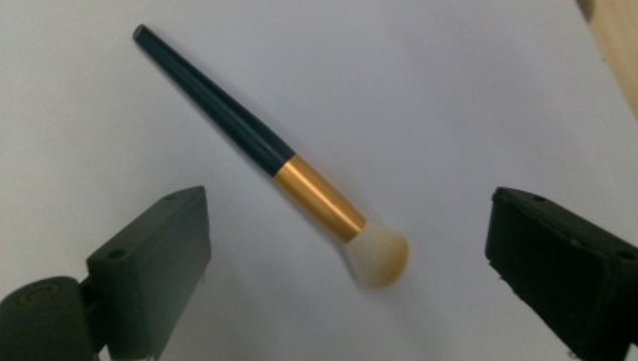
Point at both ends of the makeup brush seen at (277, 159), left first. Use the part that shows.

(136, 29) and (401, 274)

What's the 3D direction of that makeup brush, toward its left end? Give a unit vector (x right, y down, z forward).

[-0.73, -0.68, 0.02]

